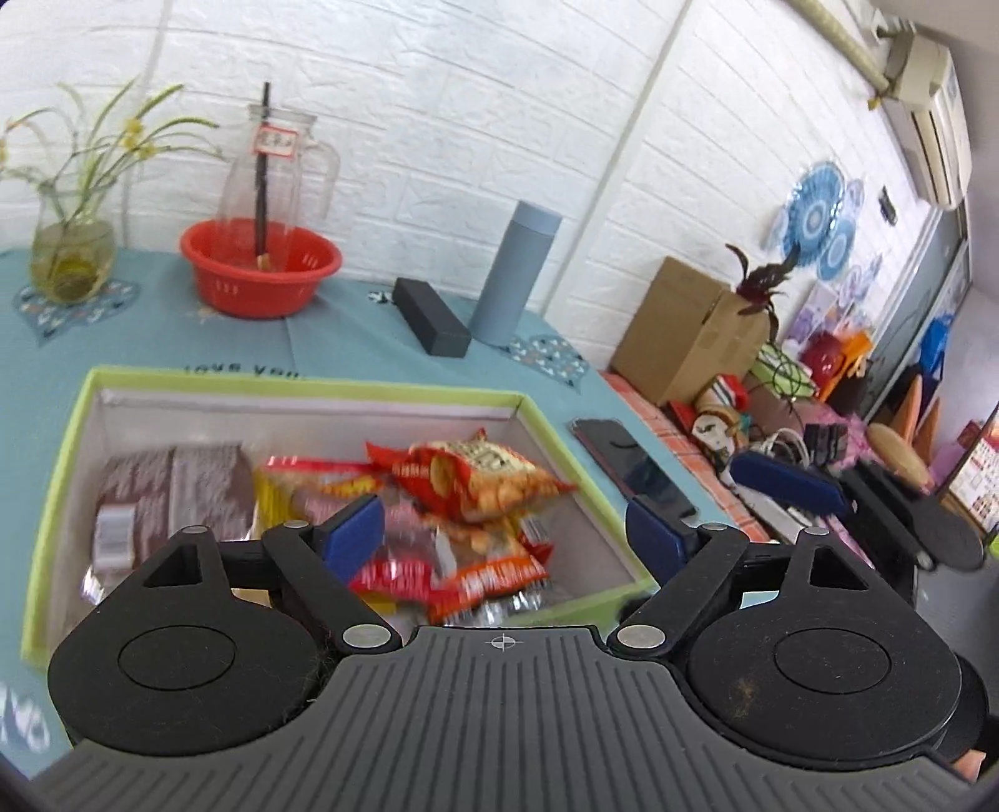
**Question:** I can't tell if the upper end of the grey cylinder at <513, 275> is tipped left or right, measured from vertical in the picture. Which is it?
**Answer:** Right.

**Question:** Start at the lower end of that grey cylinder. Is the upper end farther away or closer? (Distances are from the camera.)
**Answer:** Closer.

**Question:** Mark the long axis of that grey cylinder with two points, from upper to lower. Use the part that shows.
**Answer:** <540, 207> and <487, 344>

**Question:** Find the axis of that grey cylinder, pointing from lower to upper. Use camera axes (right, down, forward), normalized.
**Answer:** x=0.34, y=-0.80, z=-0.49

